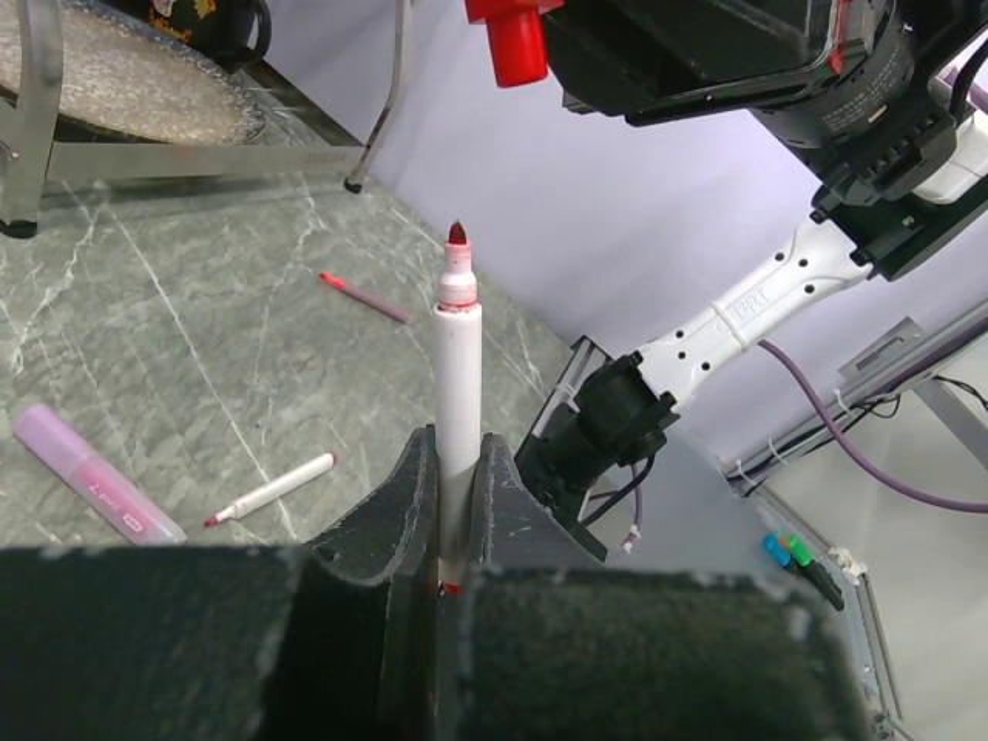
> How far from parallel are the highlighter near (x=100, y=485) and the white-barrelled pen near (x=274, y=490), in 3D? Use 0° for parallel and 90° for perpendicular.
79°
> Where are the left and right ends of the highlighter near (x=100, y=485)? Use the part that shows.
(x=22, y=412) and (x=172, y=552)
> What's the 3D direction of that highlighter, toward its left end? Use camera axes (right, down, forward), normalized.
(-0.73, -0.68, -0.01)
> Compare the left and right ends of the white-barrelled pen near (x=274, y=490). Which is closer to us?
Left
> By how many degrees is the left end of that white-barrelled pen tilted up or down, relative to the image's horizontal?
28° down
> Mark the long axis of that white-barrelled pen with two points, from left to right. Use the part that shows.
(x=206, y=525) and (x=337, y=457)
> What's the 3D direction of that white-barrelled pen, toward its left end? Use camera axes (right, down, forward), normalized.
(-0.49, 0.25, -0.84)
